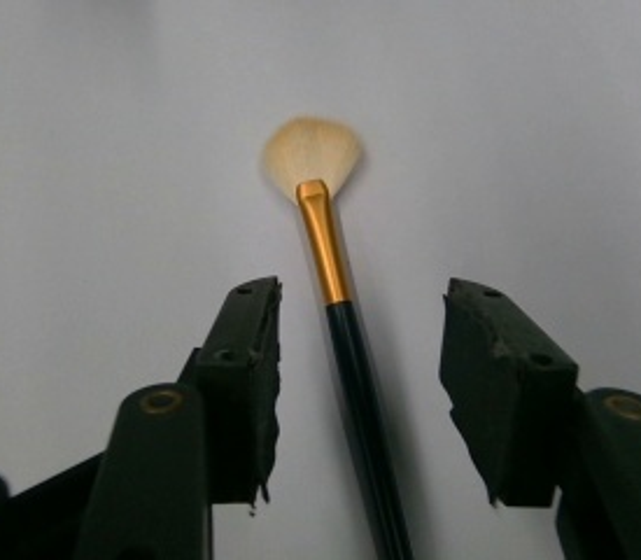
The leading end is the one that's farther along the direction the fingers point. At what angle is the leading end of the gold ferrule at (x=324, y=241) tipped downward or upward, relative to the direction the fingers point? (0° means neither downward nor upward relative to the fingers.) Up by 60°
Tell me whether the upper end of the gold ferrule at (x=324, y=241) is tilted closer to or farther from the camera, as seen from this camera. Farther
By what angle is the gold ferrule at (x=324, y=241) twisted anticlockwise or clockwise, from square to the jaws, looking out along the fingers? Anticlockwise by 15°
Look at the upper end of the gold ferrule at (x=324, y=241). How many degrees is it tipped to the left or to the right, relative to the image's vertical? Left by 13°
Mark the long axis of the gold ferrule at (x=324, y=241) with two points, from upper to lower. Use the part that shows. (x=309, y=181) and (x=338, y=301)
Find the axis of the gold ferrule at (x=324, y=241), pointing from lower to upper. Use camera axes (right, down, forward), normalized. [-0.22, -0.96, 0.19]
